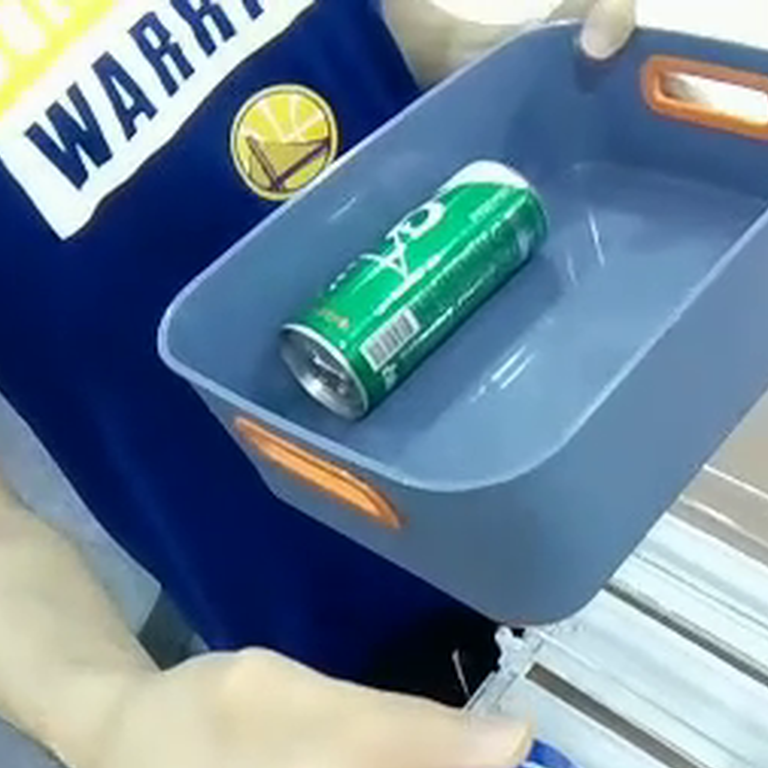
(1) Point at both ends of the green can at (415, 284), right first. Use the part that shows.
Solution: (529, 184) and (304, 389)
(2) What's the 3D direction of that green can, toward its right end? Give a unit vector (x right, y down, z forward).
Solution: (0.66, -0.66, 0.36)
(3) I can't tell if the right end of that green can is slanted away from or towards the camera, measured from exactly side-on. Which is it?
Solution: away
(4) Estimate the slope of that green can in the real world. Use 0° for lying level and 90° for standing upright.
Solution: 2°
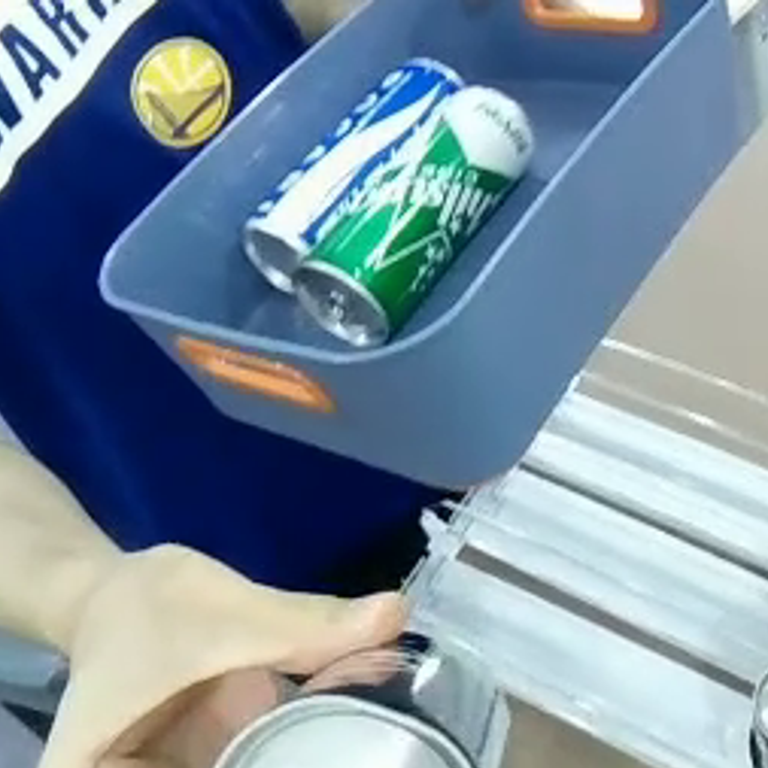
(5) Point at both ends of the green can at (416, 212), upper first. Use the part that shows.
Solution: (511, 99) and (326, 329)
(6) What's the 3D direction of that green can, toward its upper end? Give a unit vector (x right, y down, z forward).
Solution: (0.55, -0.78, 0.29)
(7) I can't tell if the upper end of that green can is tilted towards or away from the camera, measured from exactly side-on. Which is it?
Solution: away
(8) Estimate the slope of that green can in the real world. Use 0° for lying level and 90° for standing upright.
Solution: 4°
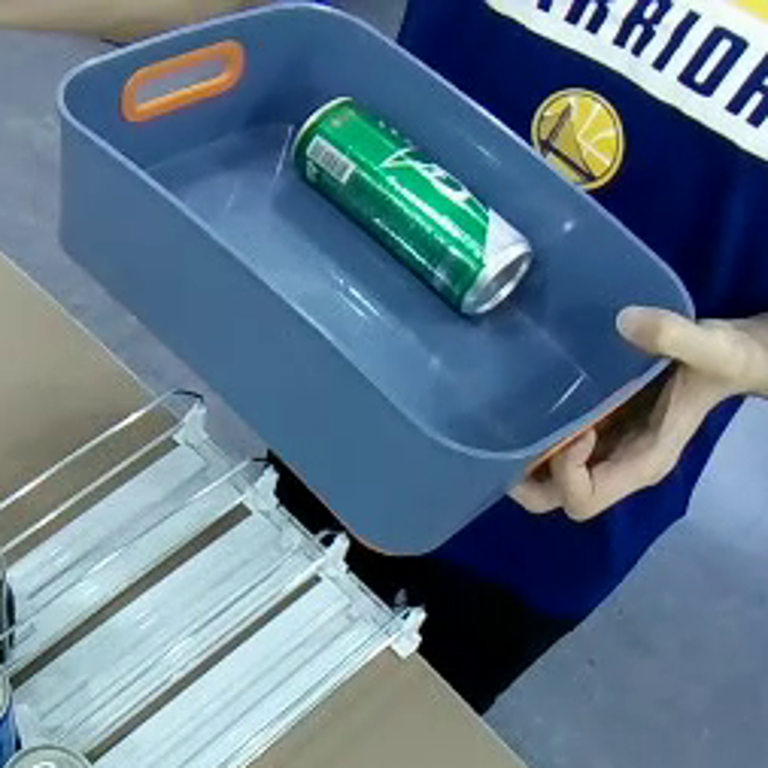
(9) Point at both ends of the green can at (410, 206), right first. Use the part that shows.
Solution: (510, 293) and (306, 122)
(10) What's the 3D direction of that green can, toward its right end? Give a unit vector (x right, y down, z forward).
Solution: (0.68, 0.67, -0.30)
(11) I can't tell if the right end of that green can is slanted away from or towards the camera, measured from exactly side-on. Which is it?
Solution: towards
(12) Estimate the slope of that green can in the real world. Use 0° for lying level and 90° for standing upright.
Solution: 2°
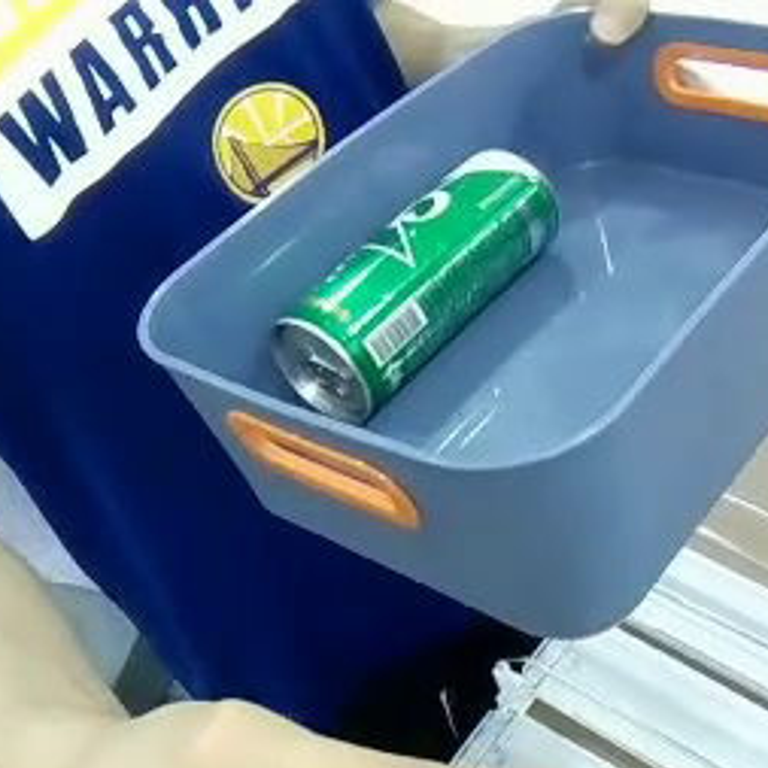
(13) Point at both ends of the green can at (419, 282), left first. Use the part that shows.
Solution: (301, 396) and (540, 172)
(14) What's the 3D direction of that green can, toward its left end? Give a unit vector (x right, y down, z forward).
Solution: (-0.63, 0.65, -0.42)
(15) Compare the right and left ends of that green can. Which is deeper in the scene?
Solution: right
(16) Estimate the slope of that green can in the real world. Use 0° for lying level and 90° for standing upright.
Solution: 2°
